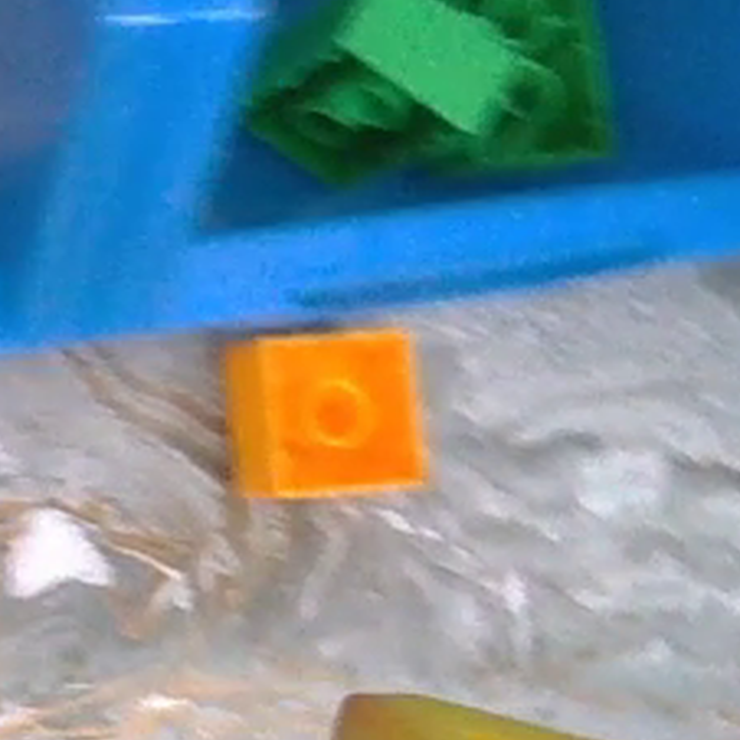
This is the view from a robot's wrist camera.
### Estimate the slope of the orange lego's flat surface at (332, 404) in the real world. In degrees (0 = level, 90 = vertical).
5°

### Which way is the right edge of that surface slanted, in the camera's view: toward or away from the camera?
away

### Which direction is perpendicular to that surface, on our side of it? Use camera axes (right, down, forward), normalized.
x=0.45, y=-0.02, z=-0.89

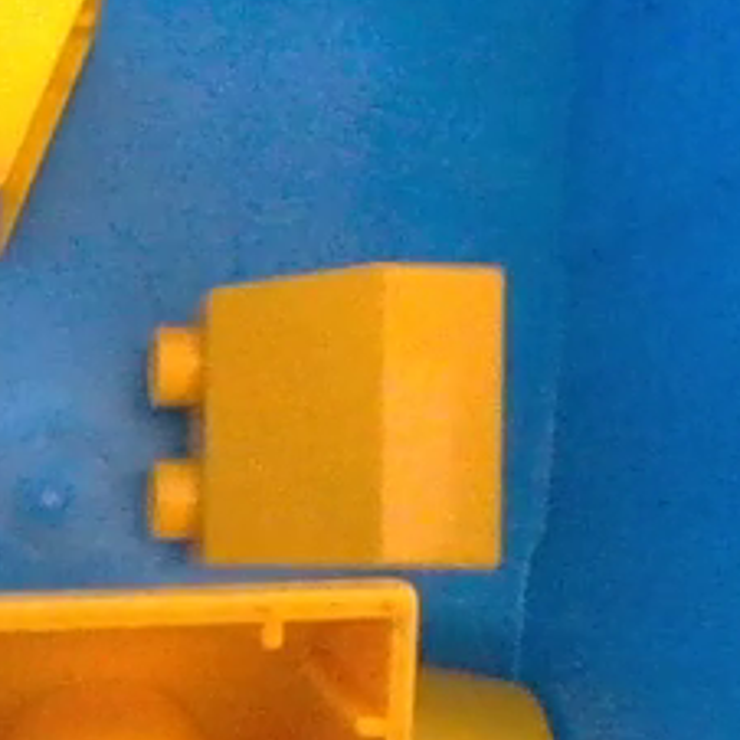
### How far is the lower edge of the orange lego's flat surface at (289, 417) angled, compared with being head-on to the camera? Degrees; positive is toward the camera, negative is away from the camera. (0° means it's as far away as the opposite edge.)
7

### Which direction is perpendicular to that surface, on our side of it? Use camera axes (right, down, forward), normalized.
x=-0.57, y=-0.13, z=-0.81

